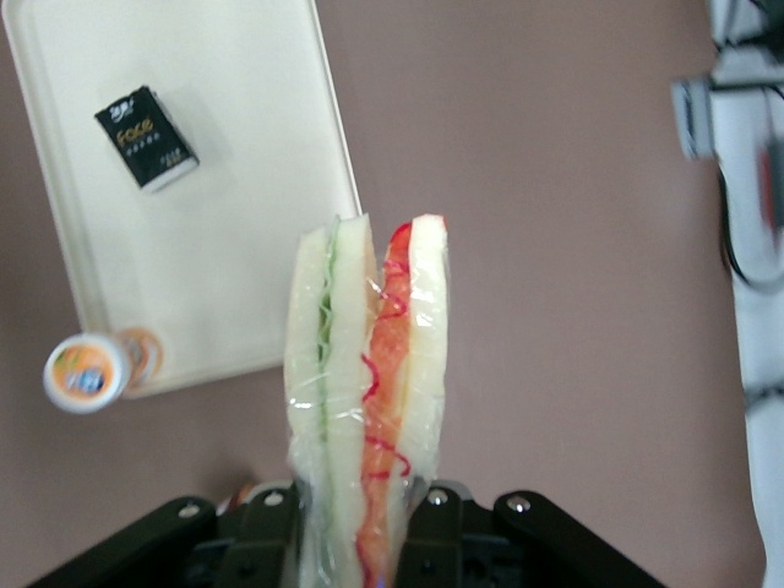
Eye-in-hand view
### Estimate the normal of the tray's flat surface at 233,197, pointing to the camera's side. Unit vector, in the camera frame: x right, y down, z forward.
(0.07, 0.02, -1.00)

